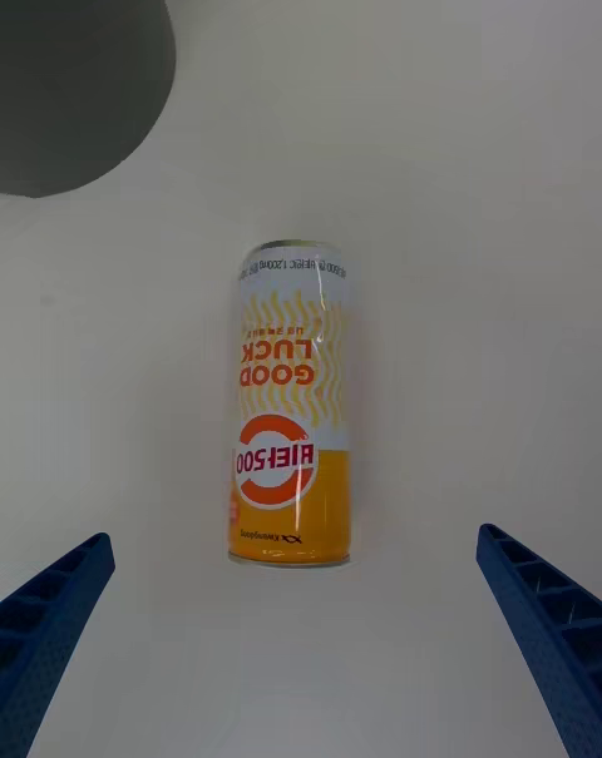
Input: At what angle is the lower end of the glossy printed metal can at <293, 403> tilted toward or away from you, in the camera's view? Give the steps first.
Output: Ends: lower <287, 565>; upper <299, 241>
Axis, upper to lower (right, down, forward): (-0.03, 0.98, -0.18)
Result: toward by 8 degrees
